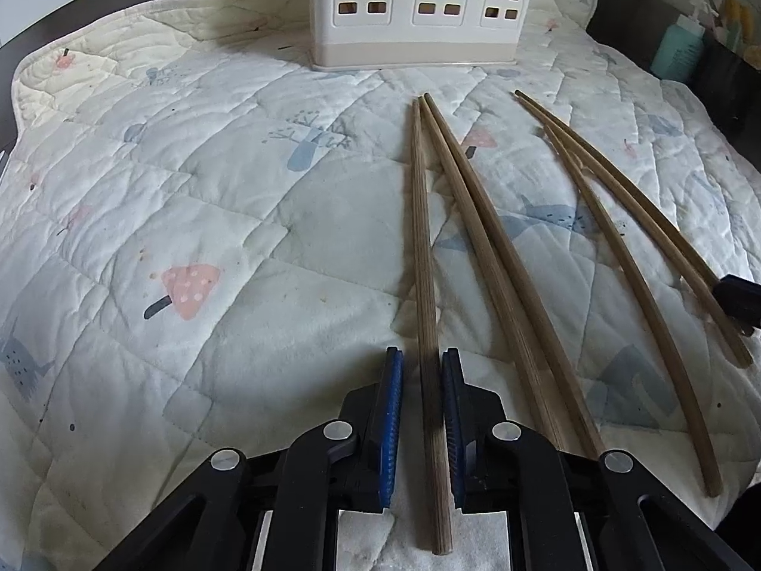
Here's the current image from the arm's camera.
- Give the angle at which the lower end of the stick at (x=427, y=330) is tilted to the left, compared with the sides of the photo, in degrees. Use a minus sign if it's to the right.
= -4
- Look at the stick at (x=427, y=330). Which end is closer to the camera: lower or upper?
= Lower
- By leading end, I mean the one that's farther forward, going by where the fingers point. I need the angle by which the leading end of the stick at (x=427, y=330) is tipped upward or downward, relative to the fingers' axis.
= 39 degrees up
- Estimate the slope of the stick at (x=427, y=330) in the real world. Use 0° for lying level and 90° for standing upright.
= 0 degrees
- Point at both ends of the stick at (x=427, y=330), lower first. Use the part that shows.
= (x=441, y=555) and (x=413, y=101)
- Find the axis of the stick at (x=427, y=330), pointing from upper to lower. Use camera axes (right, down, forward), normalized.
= x=-0.02, y=0.84, z=-0.54
